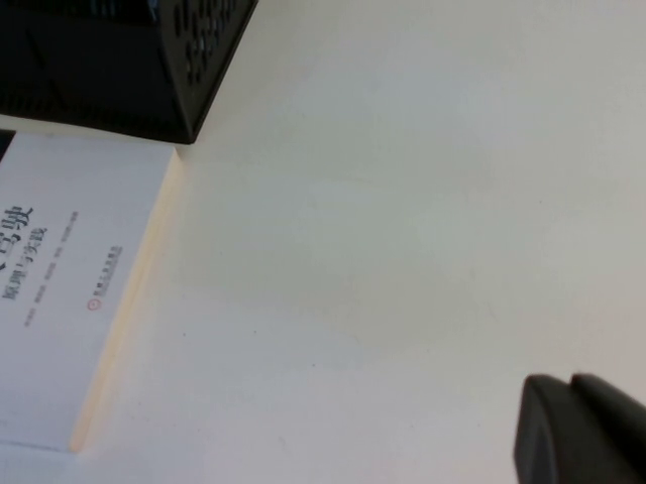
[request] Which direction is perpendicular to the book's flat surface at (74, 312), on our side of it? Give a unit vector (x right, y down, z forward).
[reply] [0.05, -0.54, -0.84]
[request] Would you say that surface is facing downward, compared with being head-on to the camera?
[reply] nope
